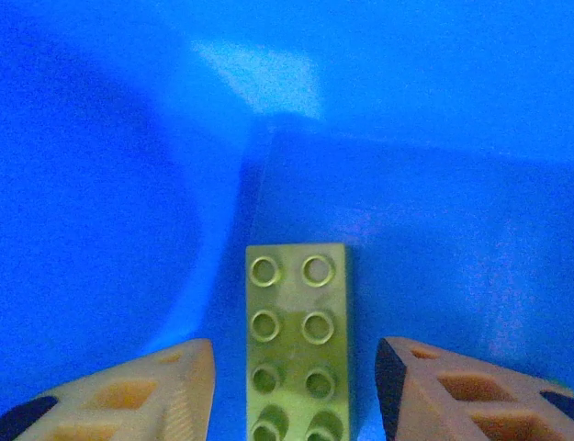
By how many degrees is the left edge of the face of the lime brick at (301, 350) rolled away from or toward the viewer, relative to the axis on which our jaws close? Away by 15°.
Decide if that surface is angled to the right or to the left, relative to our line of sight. Left.
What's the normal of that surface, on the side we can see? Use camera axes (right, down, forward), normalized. [-0.27, -0.12, -0.95]
